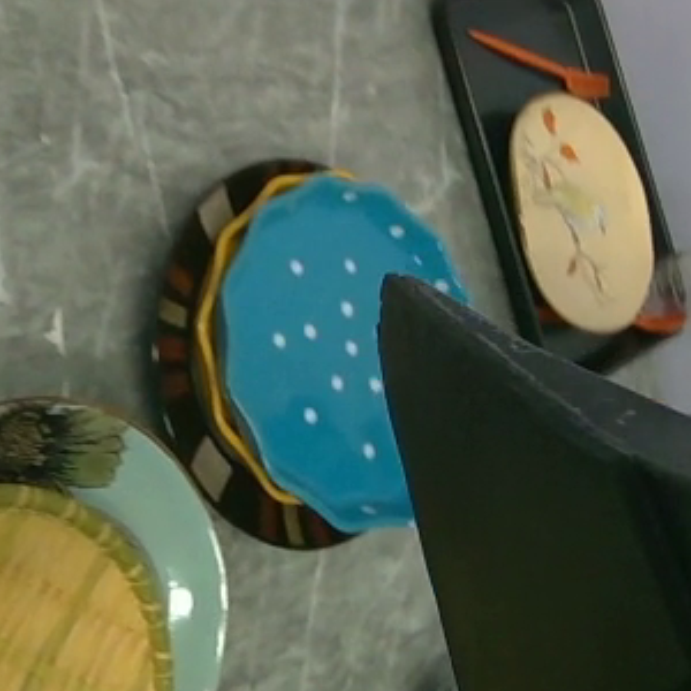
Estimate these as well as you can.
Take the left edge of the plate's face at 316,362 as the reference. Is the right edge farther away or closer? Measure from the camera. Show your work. Normal (right, down, forward): [0.69, -0.13, -0.72]
Result: farther away
